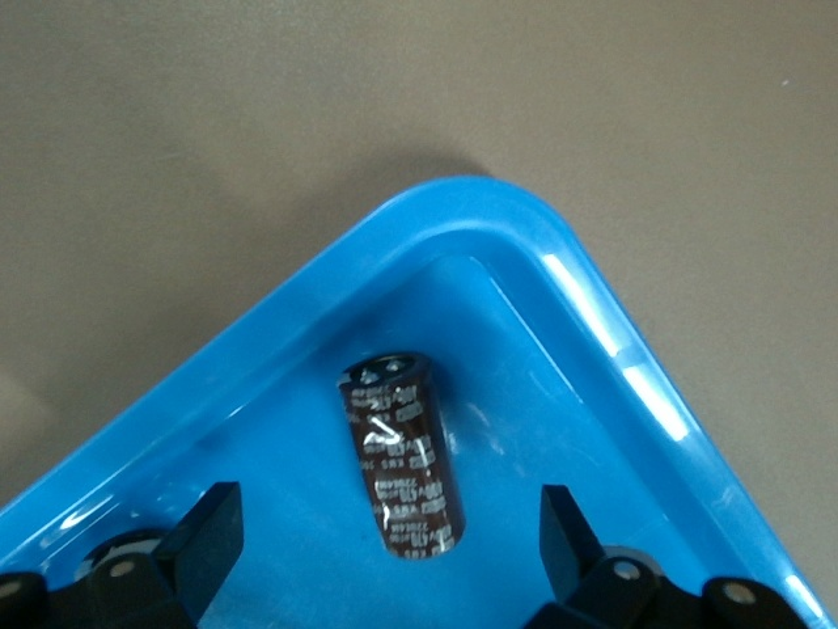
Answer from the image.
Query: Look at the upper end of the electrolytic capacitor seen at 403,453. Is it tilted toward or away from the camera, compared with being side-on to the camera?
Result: Toward.
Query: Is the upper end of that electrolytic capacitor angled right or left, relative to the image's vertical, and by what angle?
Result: 15° left.
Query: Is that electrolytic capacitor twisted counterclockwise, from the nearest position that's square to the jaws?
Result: Yes.
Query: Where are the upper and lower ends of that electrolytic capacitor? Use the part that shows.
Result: 378,357 and 431,557
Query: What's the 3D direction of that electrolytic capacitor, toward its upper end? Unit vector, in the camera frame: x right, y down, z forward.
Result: [-0.22, -0.95, -0.24]
